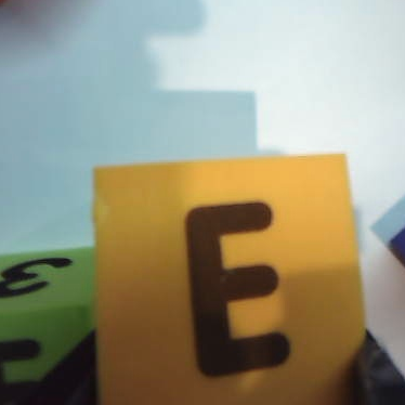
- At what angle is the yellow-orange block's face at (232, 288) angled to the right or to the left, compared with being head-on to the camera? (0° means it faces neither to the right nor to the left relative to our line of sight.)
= 8° to the right.
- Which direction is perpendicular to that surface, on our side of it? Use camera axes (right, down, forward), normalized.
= (0.08, -0.11, -0.99)
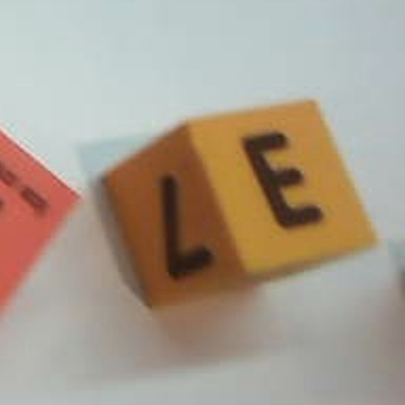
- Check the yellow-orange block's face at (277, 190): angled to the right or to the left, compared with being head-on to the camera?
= To the right.
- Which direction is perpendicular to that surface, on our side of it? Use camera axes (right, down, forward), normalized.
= (0.57, -0.32, -0.76)
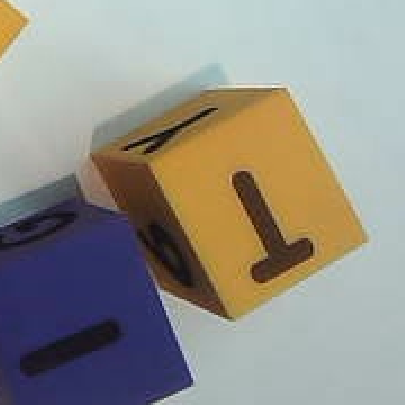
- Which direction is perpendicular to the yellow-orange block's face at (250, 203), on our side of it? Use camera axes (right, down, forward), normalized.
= (0.42, 0.08, -0.90)
